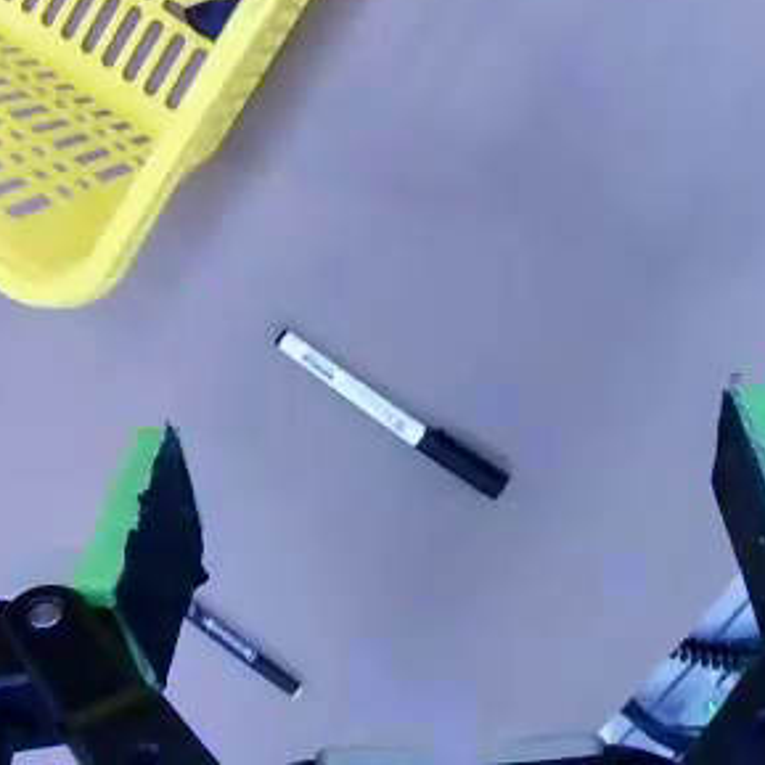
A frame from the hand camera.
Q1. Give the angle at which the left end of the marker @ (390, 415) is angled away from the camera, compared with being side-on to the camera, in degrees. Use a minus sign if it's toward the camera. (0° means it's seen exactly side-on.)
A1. -3

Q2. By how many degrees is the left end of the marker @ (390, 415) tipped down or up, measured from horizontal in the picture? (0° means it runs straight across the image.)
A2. 34° up

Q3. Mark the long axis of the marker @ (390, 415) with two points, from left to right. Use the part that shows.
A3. (279, 337) and (503, 490)

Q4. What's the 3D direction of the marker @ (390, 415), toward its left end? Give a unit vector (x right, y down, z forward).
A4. (-0.82, -0.57, -0.02)

